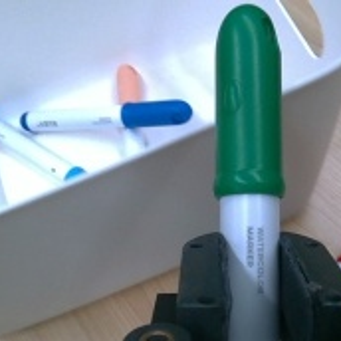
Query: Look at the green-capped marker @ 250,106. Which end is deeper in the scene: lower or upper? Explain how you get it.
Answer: Ends: lower 251,196; upper 249,6
Axis, upper to lower (right, down, forward): x=-0.01, y=0.97, z=-0.23
Result: upper
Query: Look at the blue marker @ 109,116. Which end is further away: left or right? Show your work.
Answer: Ends: right 191,111; left 21,123
Axis, left to right (right, down, forward): x=0.88, y=-0.01, z=-0.48
Result: left
